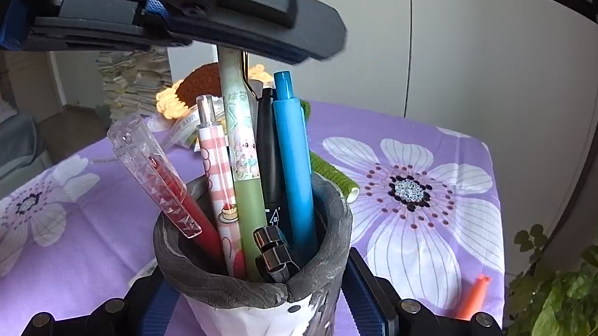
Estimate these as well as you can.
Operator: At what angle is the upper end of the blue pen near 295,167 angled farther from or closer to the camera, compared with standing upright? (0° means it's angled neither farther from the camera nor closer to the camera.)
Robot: Farther from the camera by 22 degrees
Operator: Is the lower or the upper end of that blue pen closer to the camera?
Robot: The upper end
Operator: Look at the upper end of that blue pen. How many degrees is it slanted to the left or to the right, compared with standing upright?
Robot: To the left by 8 degrees
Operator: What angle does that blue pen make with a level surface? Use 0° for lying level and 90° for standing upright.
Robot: 67 degrees
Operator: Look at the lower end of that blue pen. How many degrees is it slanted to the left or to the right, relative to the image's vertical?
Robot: To the right by 8 degrees
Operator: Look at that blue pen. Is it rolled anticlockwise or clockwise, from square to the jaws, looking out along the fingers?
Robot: Anticlockwise
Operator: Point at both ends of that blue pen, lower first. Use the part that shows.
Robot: 307,263 and 280,71
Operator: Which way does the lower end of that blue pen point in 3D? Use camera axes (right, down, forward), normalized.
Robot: [0.13, 0.98, 0.17]
